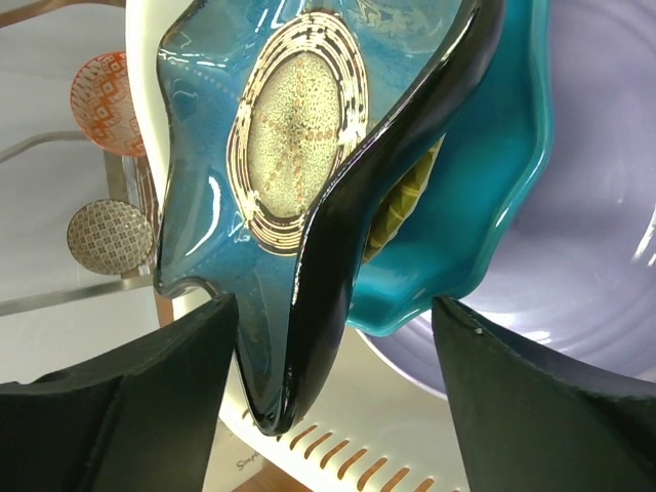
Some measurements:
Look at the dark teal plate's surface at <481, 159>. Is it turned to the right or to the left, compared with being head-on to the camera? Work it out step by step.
Normal (right, down, forward): (-0.61, 0.34, -0.71)
Result: left
